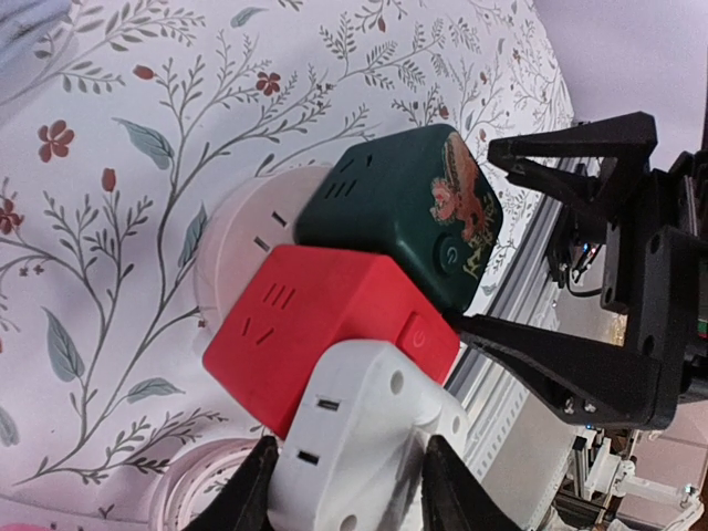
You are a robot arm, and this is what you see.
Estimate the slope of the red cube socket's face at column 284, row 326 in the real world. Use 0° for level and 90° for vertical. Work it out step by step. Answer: Normal (right, down, forward): x=-0.57, y=-0.55, z=-0.61
Up: x=0.64, y=0.07, z=-0.77
Result: 86 degrees
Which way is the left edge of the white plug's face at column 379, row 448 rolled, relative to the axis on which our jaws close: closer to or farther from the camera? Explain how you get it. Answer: Normal (right, down, forward): x=0.76, y=-0.05, z=-0.65
Line between the fingertips: x=1.00, y=0.00, z=0.01
Result: closer
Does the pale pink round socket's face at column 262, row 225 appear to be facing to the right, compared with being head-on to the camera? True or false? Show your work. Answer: Normal (right, down, forward): x=0.56, y=0.01, z=-0.83
Result: true
